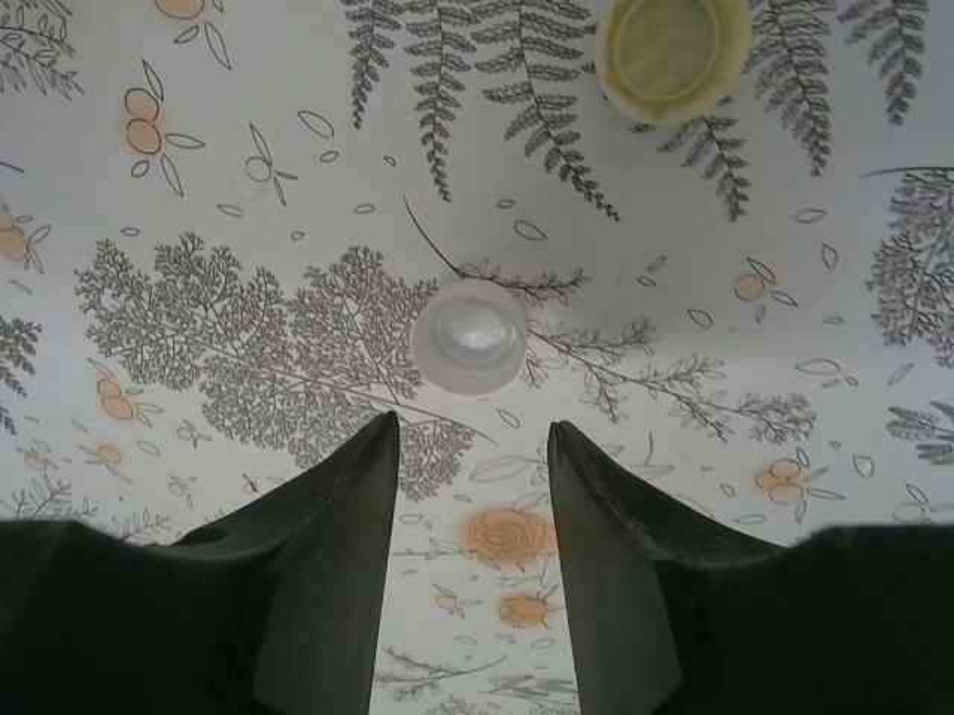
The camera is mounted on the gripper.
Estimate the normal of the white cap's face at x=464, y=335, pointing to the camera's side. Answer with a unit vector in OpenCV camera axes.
x=-0.06, y=0.36, z=-0.93
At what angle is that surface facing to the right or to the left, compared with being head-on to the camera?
5 degrees to the left
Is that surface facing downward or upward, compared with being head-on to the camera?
downward
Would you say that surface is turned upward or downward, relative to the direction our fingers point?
upward
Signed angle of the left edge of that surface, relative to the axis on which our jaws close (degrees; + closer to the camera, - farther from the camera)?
-3
